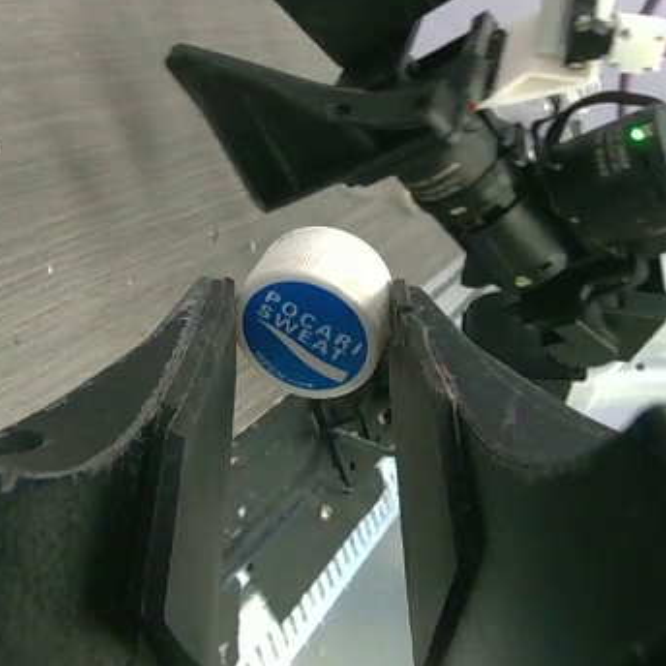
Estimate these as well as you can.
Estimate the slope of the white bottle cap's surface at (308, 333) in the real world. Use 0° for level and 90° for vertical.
80°

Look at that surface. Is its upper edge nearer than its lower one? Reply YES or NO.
YES

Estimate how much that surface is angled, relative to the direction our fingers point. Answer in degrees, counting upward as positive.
28

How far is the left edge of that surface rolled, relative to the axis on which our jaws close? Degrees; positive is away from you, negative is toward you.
16

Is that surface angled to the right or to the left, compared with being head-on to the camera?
to the left

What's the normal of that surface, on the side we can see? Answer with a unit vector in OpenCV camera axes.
(-0.25, 0.50, -0.83)

